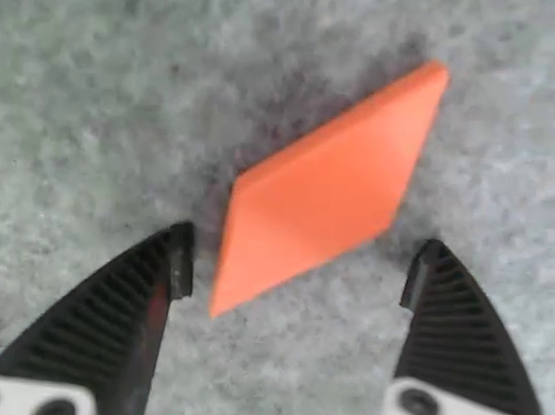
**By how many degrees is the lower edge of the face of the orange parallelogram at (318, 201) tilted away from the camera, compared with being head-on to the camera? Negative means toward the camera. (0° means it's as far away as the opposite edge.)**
34

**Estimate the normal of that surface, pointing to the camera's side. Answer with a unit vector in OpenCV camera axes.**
[0.06, 0.57, -0.82]

